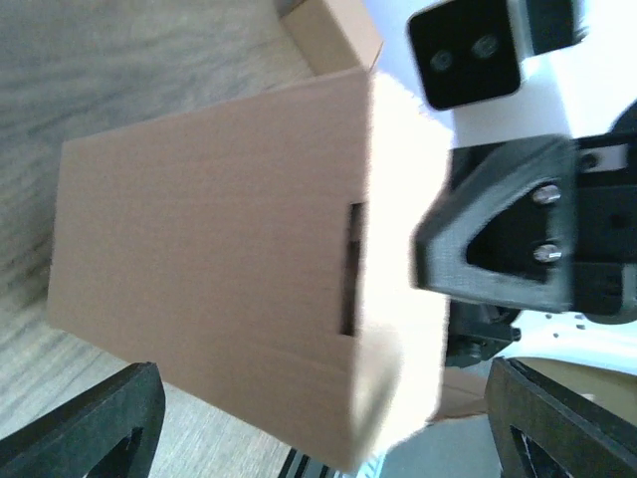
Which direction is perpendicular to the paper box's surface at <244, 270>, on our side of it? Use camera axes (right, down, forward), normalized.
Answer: [-0.61, -0.04, -0.79]
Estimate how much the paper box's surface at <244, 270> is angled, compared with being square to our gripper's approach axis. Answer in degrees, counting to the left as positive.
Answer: 40
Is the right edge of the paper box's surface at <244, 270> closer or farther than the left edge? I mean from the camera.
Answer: closer
